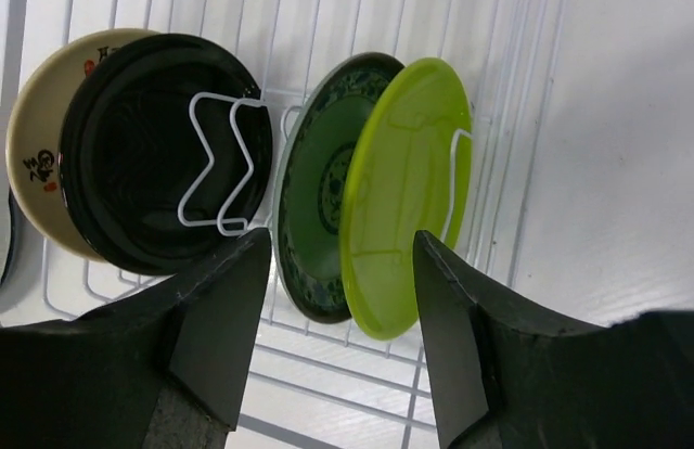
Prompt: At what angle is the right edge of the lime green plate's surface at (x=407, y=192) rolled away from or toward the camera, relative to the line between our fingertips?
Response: Away by 55°

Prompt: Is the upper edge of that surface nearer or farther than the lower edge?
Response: Nearer

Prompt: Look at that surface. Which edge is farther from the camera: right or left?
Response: Right

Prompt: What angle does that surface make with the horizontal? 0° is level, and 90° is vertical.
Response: 70°

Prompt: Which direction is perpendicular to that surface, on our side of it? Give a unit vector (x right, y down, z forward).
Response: [0.81, 0.24, -0.54]

